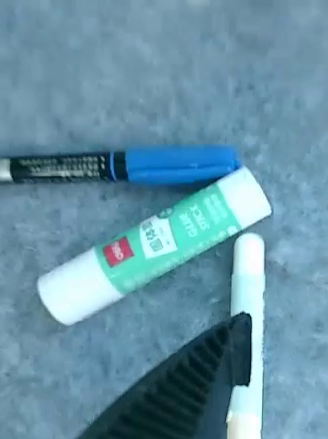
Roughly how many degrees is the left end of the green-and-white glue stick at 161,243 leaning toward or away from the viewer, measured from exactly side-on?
away from the viewer by 6 deg
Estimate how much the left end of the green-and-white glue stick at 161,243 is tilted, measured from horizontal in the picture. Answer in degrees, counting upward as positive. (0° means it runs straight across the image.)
-29
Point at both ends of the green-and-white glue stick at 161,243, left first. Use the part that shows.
46,307 and 261,188
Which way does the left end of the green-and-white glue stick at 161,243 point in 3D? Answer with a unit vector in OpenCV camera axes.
[-0.87, 0.50, 0.07]
